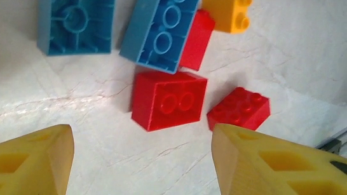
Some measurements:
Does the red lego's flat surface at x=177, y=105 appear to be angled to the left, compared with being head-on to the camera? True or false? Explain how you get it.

Normal (right, down, forward): (0.65, 0.32, -0.69)
Result: False

